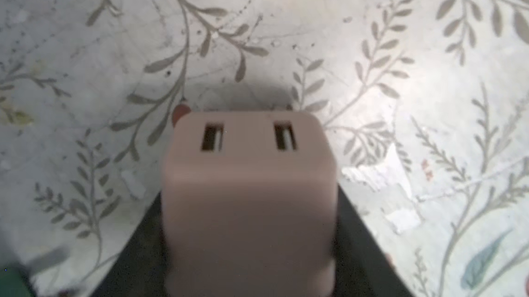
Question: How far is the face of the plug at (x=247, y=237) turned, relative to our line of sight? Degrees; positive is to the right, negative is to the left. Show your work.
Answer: Normal (right, down, forward): (0.05, 0.49, -0.87)
Result: 0

